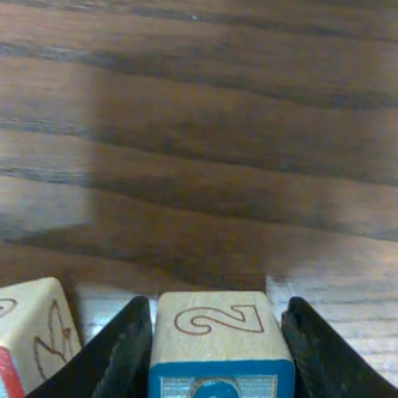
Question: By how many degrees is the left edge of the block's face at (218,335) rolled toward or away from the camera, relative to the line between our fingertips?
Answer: 0°

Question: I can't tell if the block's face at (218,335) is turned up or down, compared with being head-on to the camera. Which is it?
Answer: Up

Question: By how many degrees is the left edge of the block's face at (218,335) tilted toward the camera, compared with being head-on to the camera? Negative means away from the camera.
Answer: 2

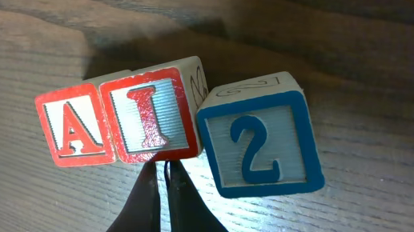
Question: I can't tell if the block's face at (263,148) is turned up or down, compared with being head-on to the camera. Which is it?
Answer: Down

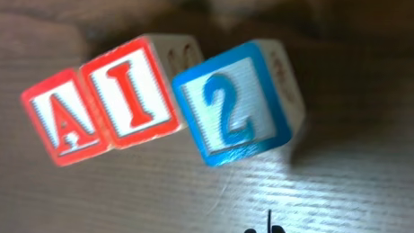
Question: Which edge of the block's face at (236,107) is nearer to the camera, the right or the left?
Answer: Right

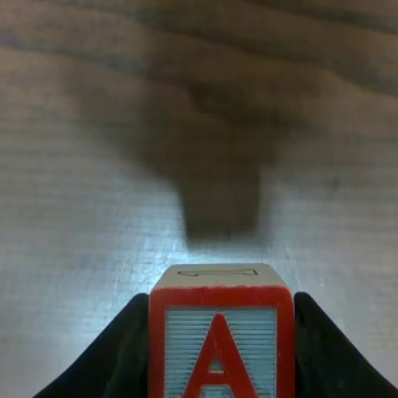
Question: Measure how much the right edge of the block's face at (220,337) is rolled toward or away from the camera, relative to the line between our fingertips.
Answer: 0°

